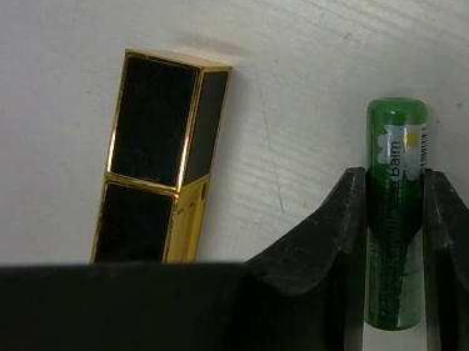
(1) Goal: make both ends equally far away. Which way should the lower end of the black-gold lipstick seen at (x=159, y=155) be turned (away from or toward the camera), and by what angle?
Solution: Turn it 16° toward the camera.
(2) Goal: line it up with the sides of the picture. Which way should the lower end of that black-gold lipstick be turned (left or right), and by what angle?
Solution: Turn it 7° right.
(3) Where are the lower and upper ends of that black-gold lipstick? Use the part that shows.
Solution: (x=147, y=262) and (x=172, y=53)
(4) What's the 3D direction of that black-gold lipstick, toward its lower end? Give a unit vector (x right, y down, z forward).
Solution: x=-0.11, y=0.95, z=0.29
